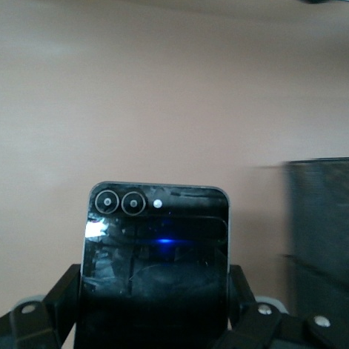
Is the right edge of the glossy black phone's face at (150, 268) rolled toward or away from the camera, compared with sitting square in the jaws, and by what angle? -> Toward the camera by 1 degree
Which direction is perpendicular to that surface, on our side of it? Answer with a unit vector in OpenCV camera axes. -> x=-0.02, y=-0.20, z=-0.98
